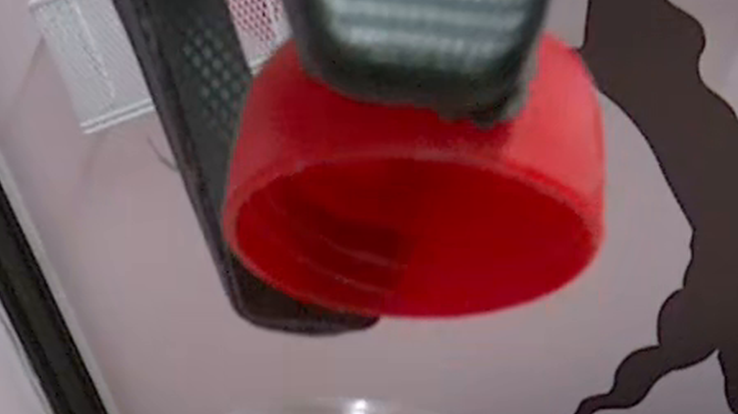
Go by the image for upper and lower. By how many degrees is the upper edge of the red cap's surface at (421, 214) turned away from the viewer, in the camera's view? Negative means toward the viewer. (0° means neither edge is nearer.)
-62
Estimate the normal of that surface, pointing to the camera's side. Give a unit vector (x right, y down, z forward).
[-0.08, 0.88, -0.47]
